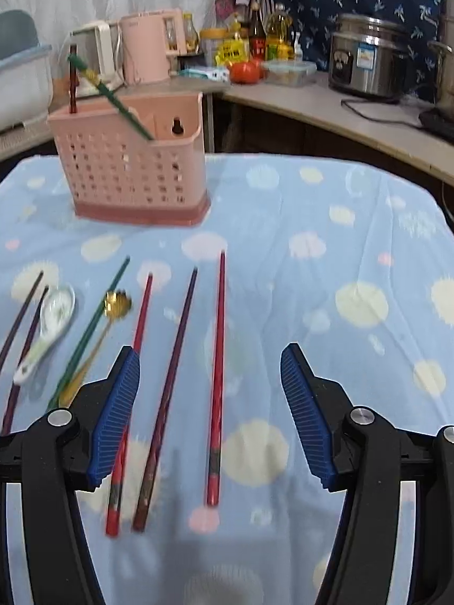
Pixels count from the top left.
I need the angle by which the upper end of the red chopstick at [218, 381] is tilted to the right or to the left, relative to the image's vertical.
right by 2°

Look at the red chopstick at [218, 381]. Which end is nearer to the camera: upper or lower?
lower

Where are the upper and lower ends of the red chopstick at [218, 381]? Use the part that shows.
[222, 251] and [211, 508]

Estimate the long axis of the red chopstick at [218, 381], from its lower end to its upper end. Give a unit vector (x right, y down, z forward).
(0.02, -0.75, 0.66)

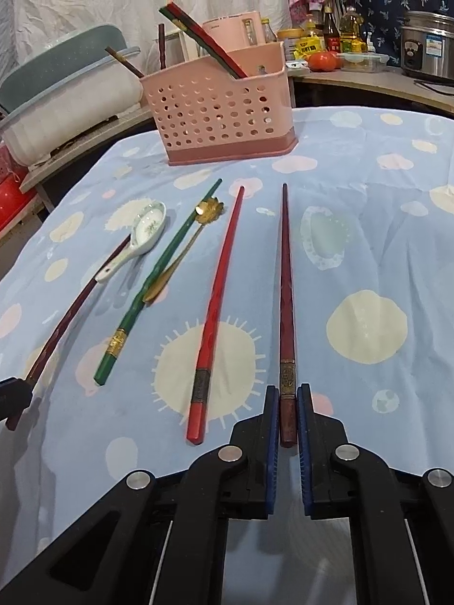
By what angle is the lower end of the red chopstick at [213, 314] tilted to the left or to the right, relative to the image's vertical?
left by 11°

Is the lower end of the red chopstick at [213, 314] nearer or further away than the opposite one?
nearer

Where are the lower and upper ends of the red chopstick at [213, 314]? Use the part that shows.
[193, 443] and [242, 186]

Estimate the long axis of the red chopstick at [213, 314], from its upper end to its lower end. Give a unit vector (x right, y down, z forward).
(-0.13, 0.76, -0.64)

